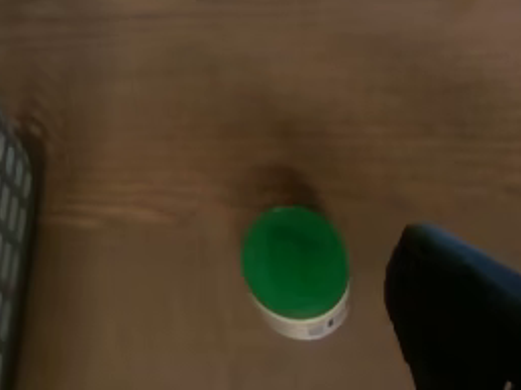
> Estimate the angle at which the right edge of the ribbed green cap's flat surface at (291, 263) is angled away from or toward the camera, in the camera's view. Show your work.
Normal (right, down, forward): [-0.05, -0.32, -0.95]
Result: 1° toward the camera
